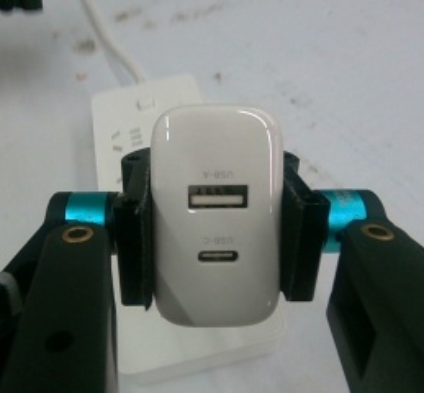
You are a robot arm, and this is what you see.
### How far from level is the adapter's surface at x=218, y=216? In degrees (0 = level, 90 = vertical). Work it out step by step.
Normal (right, down, forward): (0.05, 0.10, -0.99)
Up: (-0.04, -0.58, -0.82)
Result: 42°

